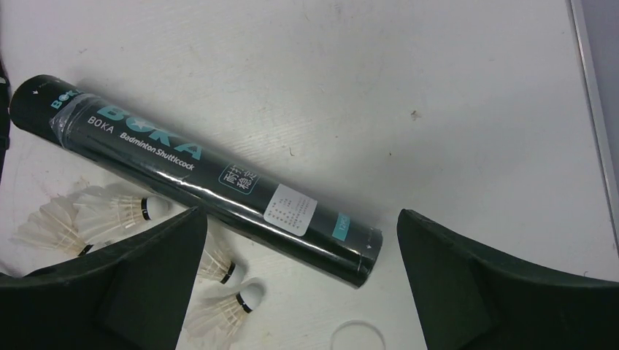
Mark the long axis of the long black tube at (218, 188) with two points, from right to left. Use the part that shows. (374, 262) and (16, 90)
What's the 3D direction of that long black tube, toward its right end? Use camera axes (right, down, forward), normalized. (0.90, 0.43, 0.00)
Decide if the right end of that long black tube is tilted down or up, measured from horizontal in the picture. down
